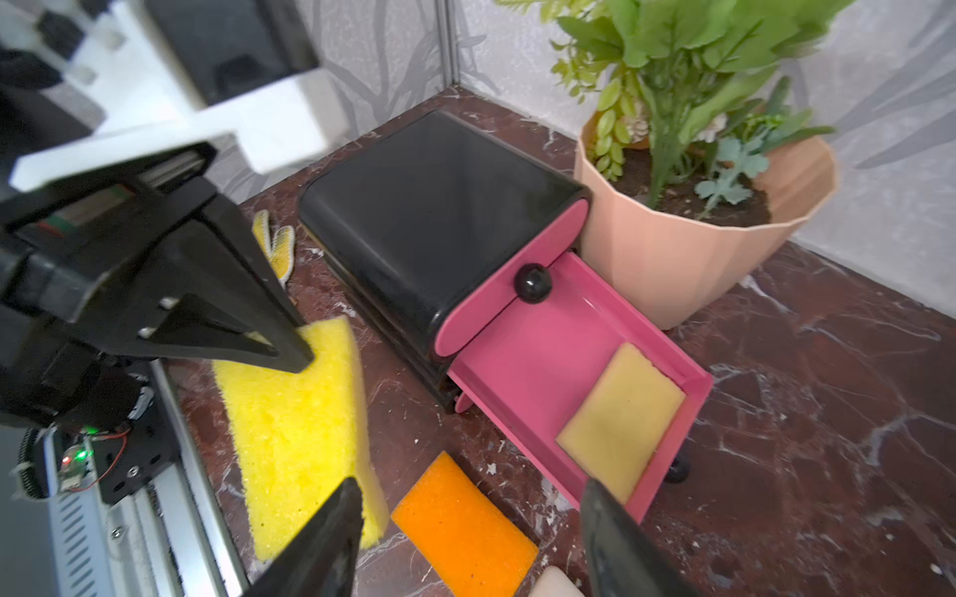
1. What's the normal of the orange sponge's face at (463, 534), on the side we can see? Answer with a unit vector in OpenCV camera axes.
[-0.04, -0.58, -0.82]
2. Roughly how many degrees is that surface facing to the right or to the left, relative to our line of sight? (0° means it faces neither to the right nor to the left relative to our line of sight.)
5 deg to the left
